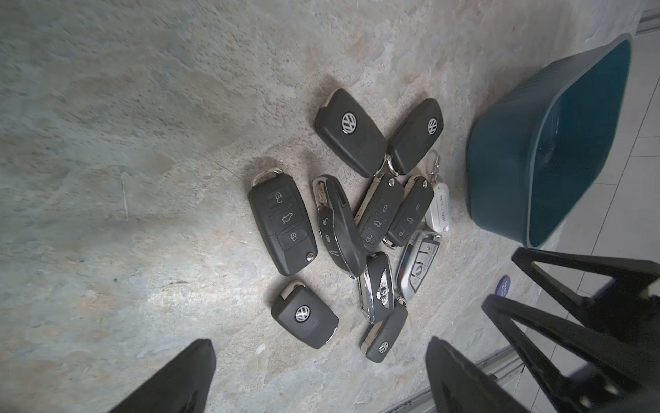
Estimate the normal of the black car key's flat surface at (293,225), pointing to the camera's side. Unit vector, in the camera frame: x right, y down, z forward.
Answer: x=0.58, y=0.14, z=-0.80
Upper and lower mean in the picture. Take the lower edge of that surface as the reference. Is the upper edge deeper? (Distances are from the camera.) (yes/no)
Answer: no
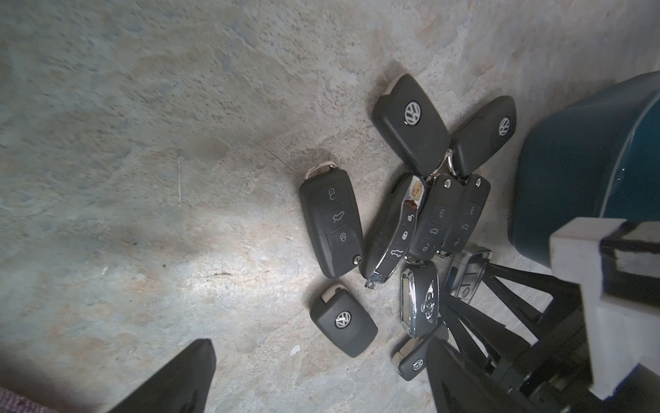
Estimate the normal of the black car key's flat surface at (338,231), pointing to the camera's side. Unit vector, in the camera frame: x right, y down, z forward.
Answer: x=0.48, y=0.21, z=-0.85
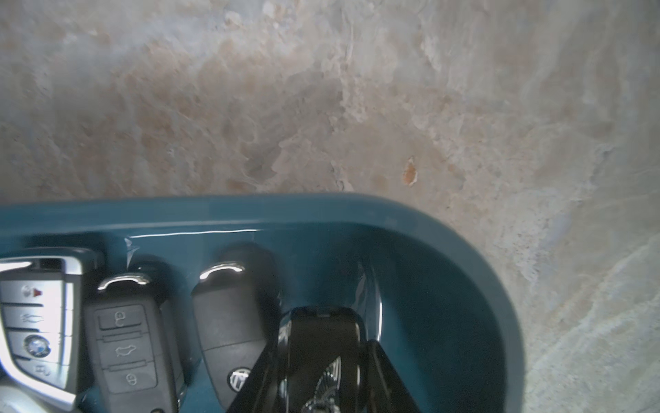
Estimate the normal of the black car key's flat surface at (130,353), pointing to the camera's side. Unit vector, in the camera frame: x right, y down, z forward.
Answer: x=0.16, y=0.10, z=-0.98
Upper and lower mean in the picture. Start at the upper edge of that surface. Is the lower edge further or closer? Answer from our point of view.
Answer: further
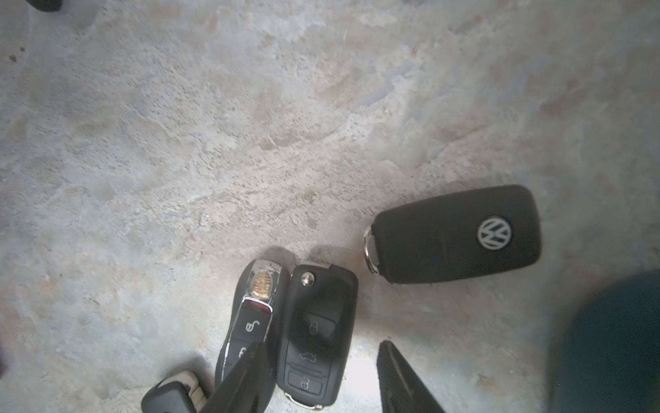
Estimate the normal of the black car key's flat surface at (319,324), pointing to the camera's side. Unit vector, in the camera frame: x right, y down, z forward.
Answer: x=-0.18, y=-0.04, z=-0.98
